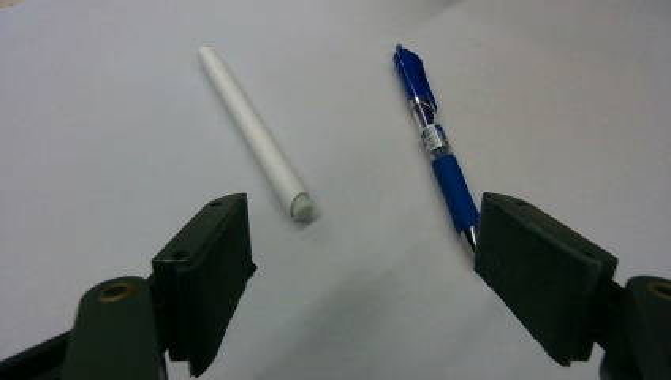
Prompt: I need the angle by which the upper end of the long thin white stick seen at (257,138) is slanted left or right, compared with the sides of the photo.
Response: left by 31°

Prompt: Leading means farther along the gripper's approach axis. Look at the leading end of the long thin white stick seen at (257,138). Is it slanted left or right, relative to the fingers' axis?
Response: left

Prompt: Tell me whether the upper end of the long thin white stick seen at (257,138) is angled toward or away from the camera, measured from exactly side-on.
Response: away from the camera

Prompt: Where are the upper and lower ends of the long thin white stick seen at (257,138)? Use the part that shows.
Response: (203,47) and (305,218)

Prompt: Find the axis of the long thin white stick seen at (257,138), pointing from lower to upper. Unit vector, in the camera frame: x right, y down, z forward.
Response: x=-0.49, y=-0.70, z=0.53

